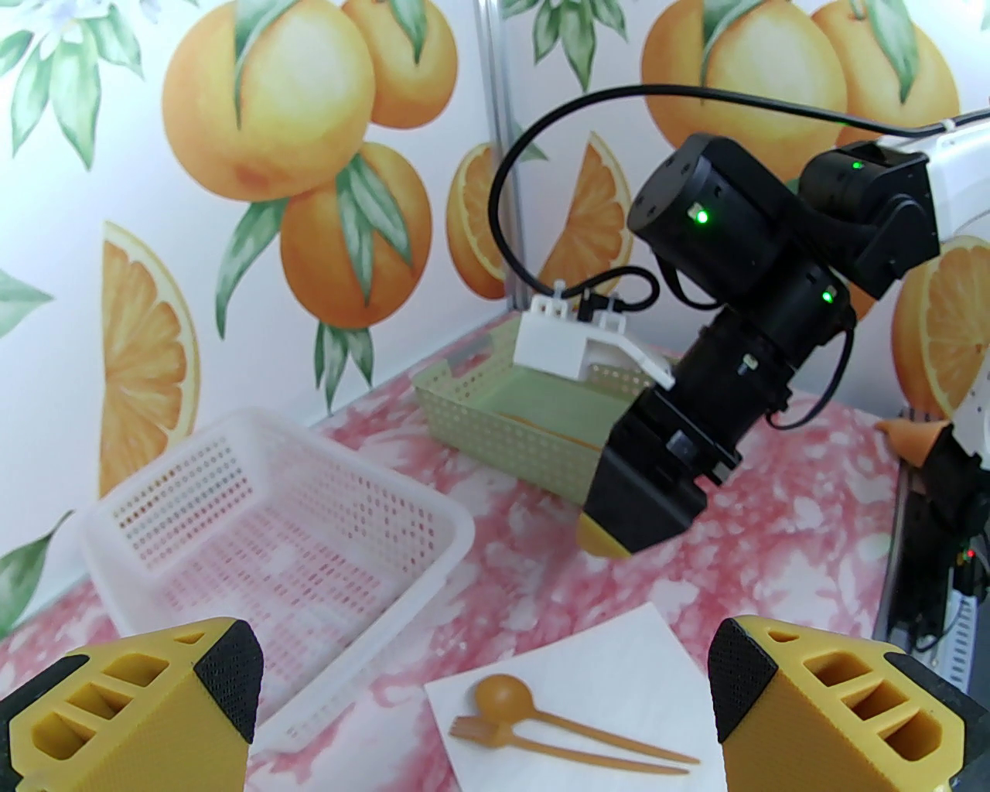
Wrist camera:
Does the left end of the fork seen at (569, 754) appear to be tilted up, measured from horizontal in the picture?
Yes
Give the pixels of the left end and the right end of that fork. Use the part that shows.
(452, 722) and (687, 773)
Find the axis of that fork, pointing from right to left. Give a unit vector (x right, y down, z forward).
[-0.95, -0.17, 0.28]
